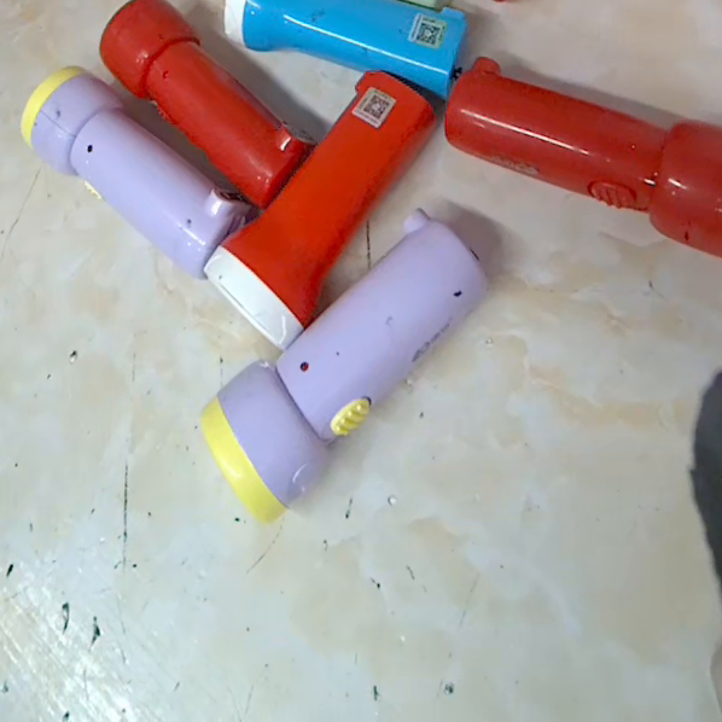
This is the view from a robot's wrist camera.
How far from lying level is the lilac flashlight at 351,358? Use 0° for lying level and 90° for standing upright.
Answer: 5°
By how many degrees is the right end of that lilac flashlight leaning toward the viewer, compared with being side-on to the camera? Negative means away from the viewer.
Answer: -2
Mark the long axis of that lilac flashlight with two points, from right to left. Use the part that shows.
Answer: 467,247 and 225,478
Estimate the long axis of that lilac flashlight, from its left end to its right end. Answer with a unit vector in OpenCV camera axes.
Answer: [0.77, -0.64, 0.05]
